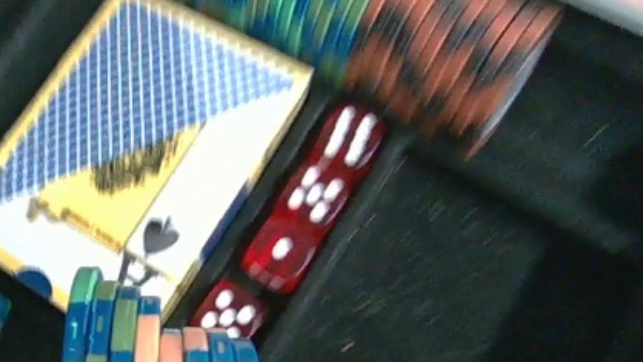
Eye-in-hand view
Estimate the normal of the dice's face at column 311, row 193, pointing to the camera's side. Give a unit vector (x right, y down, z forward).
x=0.26, y=-0.13, z=-0.96

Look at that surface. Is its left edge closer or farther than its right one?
closer

